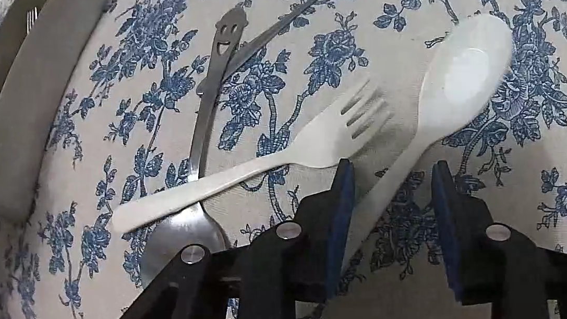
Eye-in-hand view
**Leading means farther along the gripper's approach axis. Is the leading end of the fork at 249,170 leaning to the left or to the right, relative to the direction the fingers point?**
Right.

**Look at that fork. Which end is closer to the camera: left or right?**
Right.

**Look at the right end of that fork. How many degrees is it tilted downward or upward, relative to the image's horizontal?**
Up by 22°.

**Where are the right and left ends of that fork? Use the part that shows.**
390,111 and 111,224

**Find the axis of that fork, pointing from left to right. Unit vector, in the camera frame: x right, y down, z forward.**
(0.92, -0.38, -0.13)

